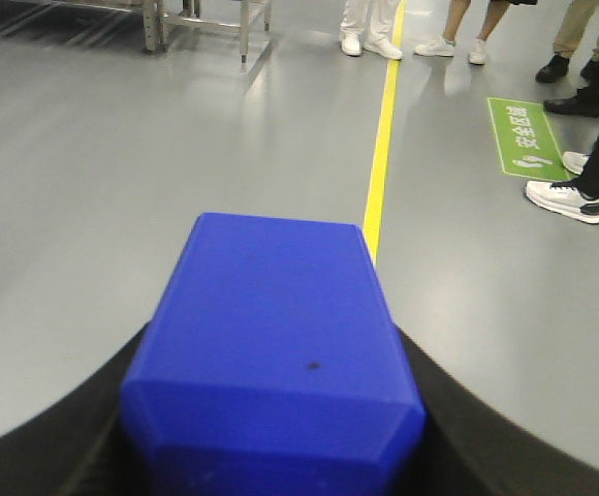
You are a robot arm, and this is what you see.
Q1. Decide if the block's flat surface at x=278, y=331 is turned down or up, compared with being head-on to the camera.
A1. up

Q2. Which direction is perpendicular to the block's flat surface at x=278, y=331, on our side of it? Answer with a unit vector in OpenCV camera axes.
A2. x=0.10, y=-0.87, z=-0.48

